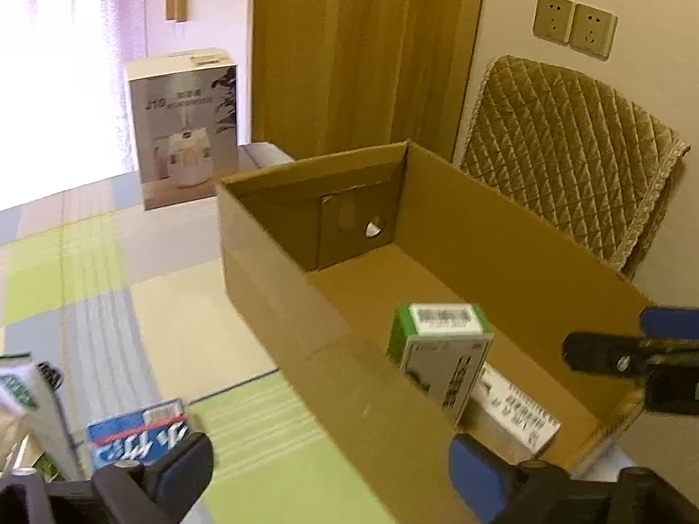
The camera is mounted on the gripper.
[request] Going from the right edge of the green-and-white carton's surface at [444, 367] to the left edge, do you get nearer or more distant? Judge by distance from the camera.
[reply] Nearer
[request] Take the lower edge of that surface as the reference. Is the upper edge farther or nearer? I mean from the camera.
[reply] Nearer
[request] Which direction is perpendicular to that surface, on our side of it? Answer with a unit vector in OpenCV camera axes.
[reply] [0.17, 0.54, -0.83]
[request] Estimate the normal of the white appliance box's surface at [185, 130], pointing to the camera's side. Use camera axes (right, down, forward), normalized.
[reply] [0.44, 0.55, -0.71]
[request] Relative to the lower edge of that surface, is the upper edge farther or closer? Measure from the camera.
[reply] Closer
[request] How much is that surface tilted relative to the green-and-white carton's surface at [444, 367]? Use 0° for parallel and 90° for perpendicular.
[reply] 17 degrees
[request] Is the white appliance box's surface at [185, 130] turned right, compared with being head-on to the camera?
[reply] Yes
